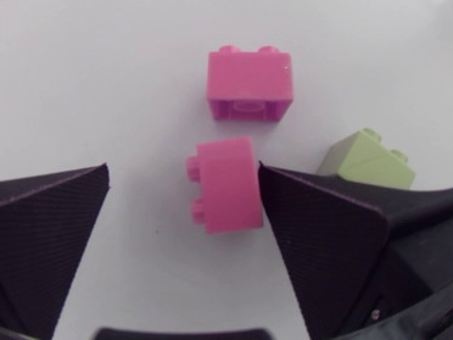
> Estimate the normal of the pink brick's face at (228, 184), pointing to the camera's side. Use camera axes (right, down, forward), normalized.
x=-0.04, y=-0.07, z=-1.00
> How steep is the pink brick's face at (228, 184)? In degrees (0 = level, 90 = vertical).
1°
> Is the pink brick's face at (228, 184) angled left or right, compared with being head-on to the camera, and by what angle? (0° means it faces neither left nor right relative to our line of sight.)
left by 2°
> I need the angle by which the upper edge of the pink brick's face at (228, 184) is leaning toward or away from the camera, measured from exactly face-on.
away from the camera by 1°
